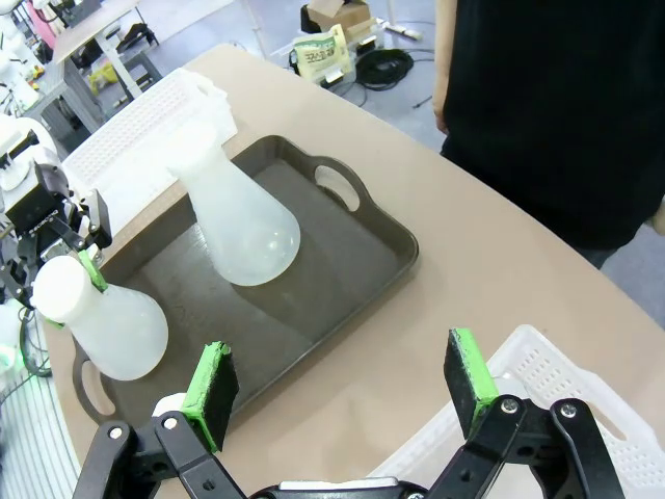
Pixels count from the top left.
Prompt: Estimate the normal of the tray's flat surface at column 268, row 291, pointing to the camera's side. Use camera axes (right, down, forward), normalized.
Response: (-0.22, -0.51, -0.83)

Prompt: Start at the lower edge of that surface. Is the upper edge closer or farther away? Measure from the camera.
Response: Farther away

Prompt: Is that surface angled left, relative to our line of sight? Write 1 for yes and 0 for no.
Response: 1

